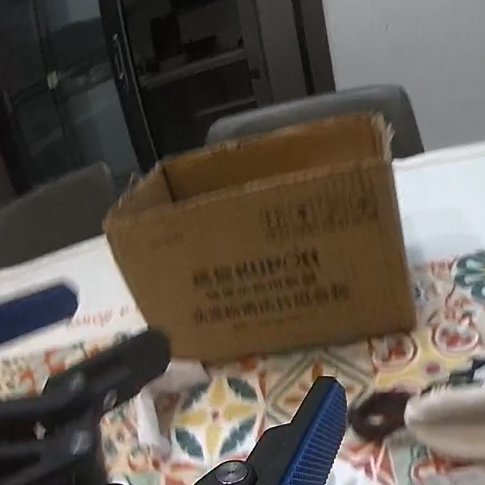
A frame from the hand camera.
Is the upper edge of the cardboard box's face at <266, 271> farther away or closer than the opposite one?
closer

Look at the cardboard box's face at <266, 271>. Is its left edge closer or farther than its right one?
farther

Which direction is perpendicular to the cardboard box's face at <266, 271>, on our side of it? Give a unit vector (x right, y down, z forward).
[-0.20, 0.50, -0.84]

